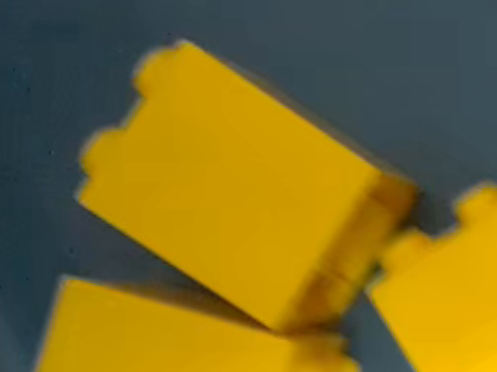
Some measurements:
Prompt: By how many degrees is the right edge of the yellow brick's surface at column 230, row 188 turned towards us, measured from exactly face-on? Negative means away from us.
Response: 22

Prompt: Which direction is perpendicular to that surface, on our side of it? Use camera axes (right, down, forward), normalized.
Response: [-0.36, -0.07, -0.93]

